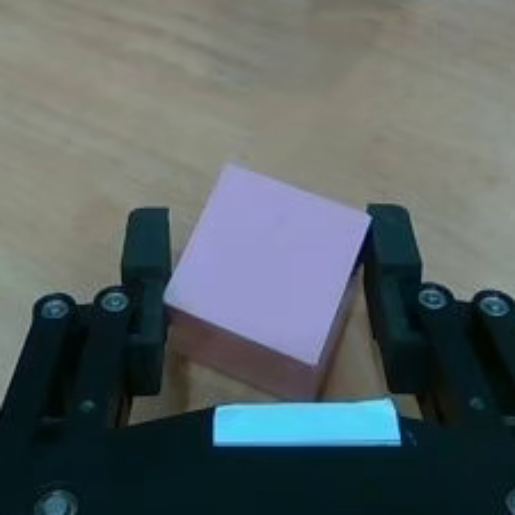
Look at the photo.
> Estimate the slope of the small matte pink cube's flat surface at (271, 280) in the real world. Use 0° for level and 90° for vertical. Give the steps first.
Normal (right, down, forward): [0.03, -0.38, -0.93]
Up: [-0.06, -0.38, -0.92]
Result: 5°
